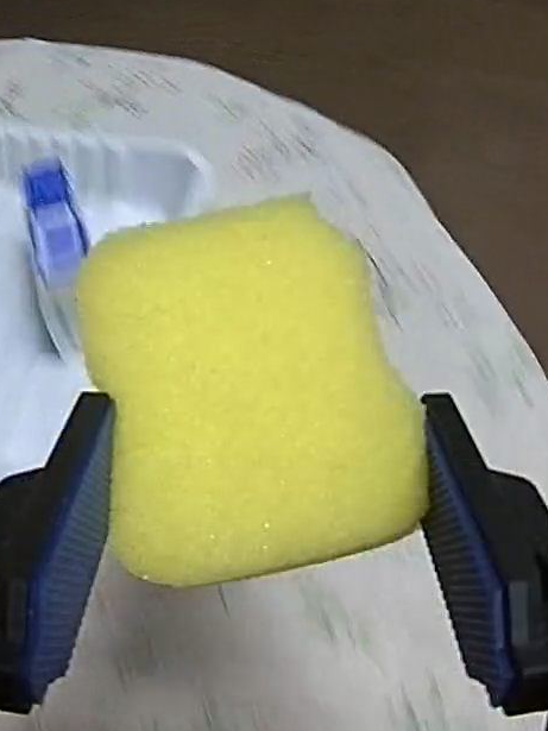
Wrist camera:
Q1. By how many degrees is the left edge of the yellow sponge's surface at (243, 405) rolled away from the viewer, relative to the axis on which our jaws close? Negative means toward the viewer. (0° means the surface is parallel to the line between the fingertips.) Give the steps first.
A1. Normal (right, down, forward): [-0.07, -0.36, -0.93]
Line between the fingertips: [1.00, 0.00, 0.02]
Result: 5

